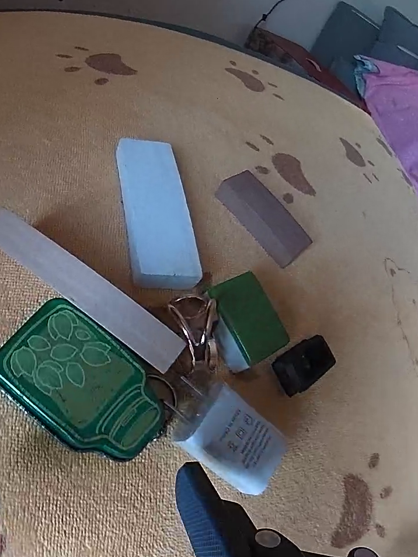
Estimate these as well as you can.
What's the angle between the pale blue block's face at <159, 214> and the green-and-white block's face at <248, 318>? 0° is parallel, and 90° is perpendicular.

2°

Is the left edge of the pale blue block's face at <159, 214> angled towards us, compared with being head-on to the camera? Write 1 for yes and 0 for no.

1

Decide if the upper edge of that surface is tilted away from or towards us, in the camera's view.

Away from us

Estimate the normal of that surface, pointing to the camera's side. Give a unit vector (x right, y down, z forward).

[0.40, -0.45, -0.80]

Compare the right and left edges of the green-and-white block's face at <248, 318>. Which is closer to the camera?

The left edge

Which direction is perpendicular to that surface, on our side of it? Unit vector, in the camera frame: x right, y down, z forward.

[0.42, -0.44, -0.79]

